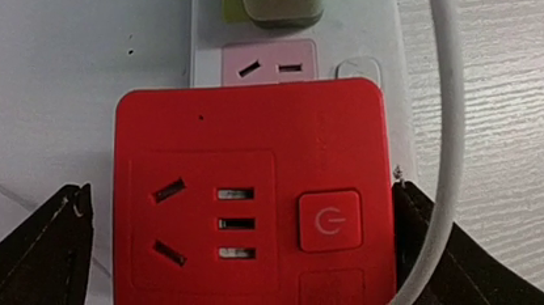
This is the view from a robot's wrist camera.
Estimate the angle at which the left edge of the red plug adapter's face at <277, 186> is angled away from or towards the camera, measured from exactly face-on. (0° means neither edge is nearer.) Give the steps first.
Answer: Normal (right, down, forward): (-0.07, -0.06, -1.00)
Result: 3 degrees away
